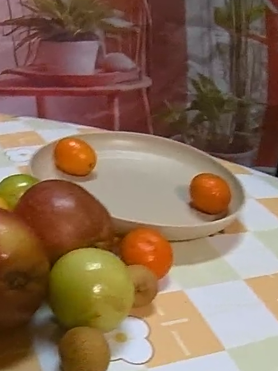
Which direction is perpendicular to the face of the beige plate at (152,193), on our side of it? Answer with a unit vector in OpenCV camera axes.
x=0.10, y=-0.89, z=-0.46
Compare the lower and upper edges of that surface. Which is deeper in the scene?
Upper.
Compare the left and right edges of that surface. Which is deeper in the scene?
Right.
